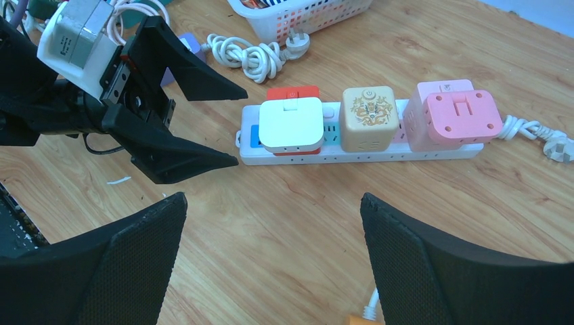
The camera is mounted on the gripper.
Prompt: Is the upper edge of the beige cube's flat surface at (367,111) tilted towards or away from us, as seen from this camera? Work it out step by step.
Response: Normal (right, down, forward): x=-0.10, y=-0.39, z=-0.91
Result: Away.

